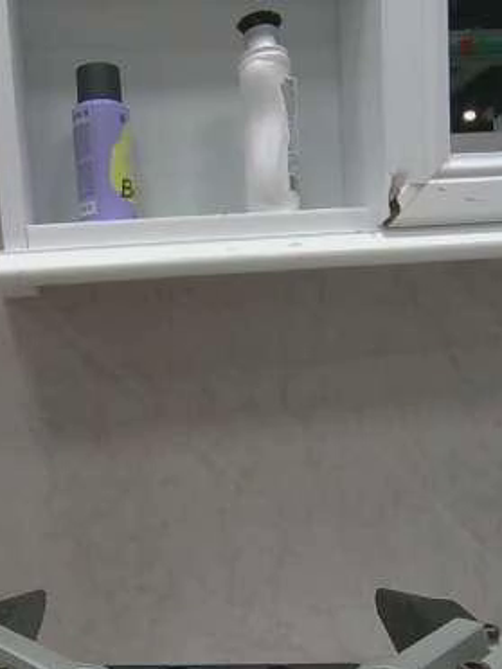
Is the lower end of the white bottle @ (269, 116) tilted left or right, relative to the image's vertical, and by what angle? 4° right
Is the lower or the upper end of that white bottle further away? upper
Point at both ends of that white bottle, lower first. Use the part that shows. (276, 211) and (260, 10)
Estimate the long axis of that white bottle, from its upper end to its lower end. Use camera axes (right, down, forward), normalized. [0.08, 0.99, -0.07]
